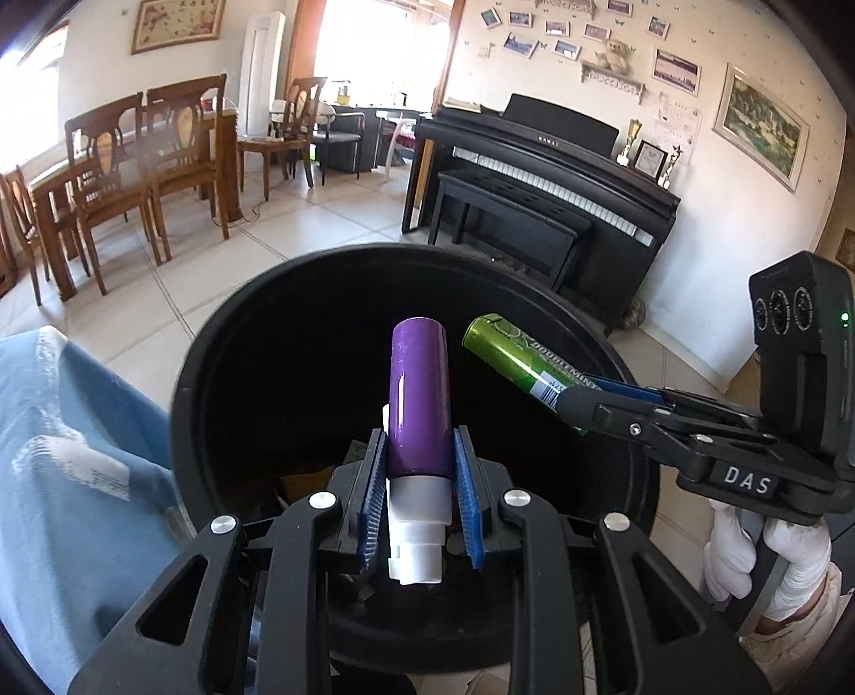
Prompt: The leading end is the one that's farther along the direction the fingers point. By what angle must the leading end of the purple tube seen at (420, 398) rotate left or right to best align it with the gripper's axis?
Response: turn it left by 2 degrees

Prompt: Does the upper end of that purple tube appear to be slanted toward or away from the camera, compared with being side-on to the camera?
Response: away

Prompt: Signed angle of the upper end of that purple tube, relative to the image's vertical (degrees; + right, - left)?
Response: 2

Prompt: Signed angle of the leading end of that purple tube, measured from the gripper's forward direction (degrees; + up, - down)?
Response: 36

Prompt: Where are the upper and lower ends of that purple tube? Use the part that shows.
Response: (422, 317) and (417, 479)

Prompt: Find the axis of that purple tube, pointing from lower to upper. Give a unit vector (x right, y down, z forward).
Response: x=0.01, y=-0.77, z=0.64

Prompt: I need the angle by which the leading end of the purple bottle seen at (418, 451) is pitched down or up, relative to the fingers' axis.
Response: up by 37 degrees

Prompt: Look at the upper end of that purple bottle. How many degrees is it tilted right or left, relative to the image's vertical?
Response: 0 degrees

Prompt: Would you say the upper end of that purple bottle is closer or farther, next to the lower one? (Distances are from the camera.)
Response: farther

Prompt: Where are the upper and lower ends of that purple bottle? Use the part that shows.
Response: (419, 317) and (417, 584)

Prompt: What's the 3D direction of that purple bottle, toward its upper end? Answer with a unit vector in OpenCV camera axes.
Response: x=-0.01, y=-0.78, z=0.63

